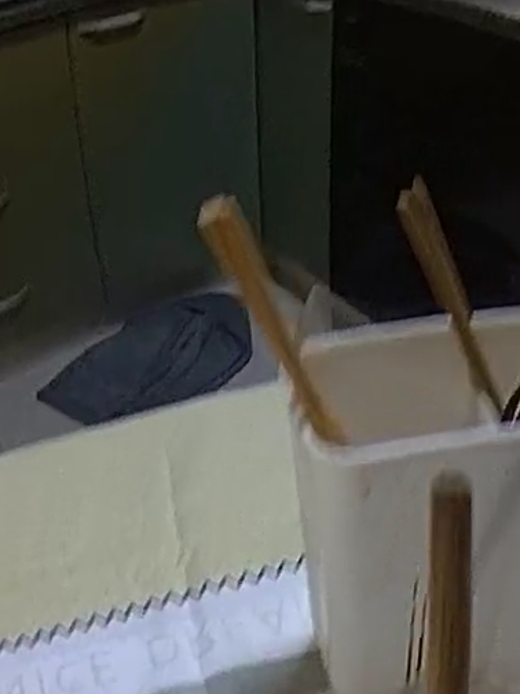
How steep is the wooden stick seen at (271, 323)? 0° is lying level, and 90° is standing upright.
71 degrees.
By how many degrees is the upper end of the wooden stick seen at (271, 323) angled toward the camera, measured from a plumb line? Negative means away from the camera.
1
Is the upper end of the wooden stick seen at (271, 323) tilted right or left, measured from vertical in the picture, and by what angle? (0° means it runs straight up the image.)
26 degrees left.
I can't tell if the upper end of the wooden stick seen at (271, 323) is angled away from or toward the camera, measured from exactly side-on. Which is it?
Toward the camera.
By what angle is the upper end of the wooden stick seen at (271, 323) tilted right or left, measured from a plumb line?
19 degrees left.
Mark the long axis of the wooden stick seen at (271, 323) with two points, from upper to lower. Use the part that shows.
(210, 199) and (334, 448)
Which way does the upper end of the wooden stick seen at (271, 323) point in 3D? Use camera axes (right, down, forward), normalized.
x=-0.39, y=-0.74, z=-0.54
